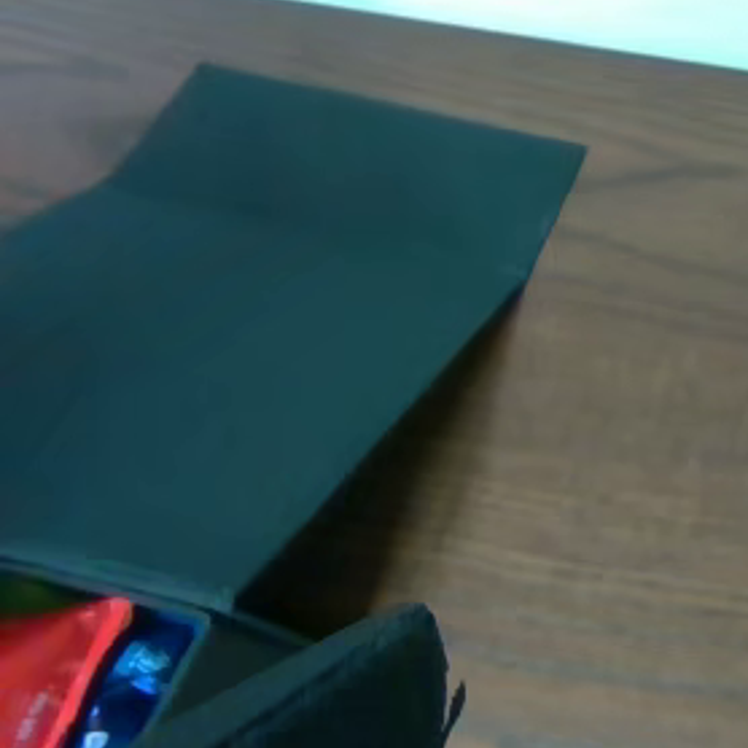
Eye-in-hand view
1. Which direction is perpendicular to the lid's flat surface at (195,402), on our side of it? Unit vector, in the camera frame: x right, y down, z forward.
[-0.16, -0.79, -0.59]
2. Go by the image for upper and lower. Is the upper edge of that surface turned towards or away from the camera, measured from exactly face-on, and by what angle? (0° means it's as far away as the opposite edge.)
Away from the camera by 53 degrees
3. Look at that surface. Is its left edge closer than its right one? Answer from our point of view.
No
